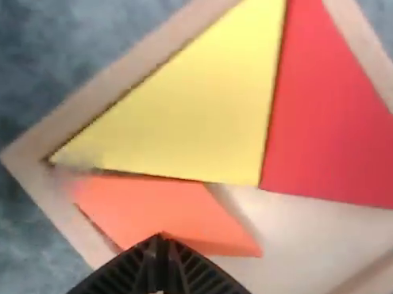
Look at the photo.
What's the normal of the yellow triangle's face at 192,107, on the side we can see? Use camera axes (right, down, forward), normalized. (0.07, 0.04, -1.00)
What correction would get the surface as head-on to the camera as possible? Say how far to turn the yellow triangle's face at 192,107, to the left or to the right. turn it 3° to the left
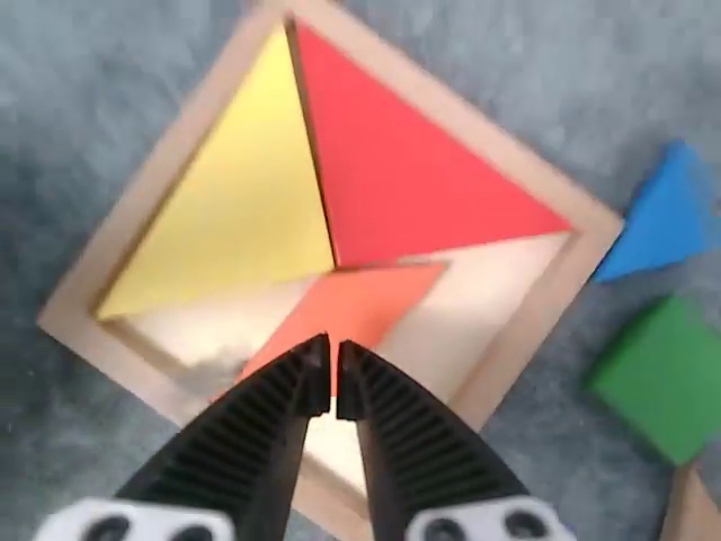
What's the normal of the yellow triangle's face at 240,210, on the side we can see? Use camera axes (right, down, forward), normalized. (-0.03, 0.03, -1.00)
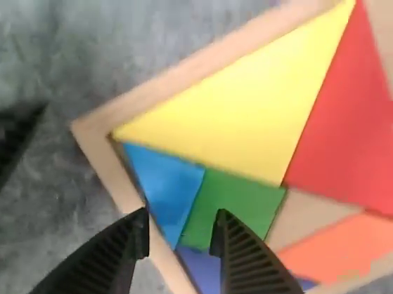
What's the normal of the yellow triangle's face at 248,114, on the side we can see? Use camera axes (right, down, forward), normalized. (0.05, 0.20, -0.98)
